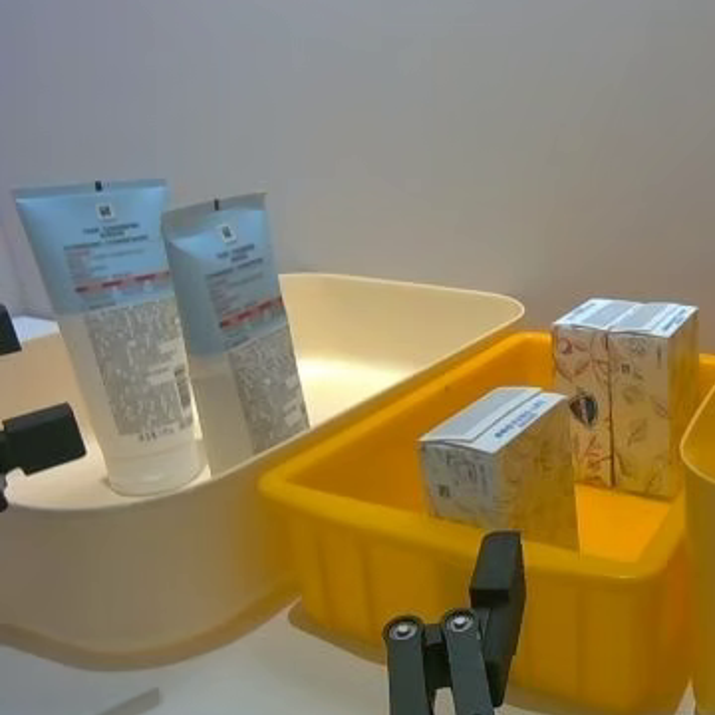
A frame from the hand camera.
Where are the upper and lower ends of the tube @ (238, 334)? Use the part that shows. (214, 196) and (261, 465)
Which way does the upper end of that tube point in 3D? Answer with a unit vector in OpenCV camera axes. (-0.13, -0.98, -0.12)
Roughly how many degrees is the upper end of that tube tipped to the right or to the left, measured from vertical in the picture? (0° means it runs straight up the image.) 10 deg to the left.
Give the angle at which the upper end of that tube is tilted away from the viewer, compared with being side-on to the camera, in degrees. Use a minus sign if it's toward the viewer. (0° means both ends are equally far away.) -5
